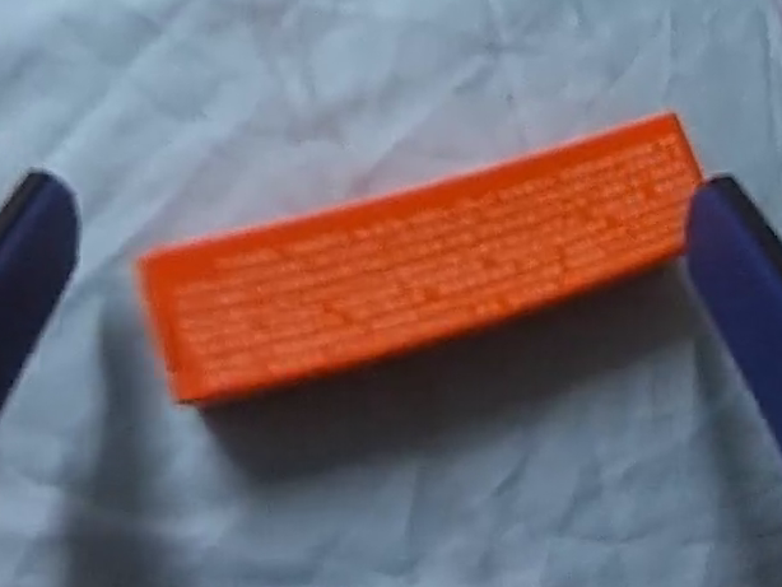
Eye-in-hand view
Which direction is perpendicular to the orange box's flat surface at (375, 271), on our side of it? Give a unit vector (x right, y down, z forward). x=0.14, y=-0.18, z=-0.97
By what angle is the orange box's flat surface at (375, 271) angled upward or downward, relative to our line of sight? up by 12°
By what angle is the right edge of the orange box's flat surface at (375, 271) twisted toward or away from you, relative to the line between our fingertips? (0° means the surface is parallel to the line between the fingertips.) away by 6°
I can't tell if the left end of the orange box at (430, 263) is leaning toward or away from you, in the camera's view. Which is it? toward
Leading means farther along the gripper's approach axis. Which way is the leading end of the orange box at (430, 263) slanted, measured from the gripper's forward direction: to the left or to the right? right
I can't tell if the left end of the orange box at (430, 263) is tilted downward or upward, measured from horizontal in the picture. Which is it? down
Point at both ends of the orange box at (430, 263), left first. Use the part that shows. (152, 329) and (700, 172)
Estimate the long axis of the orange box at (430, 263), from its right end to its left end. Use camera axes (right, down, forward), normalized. x=-0.95, y=0.27, z=-0.17
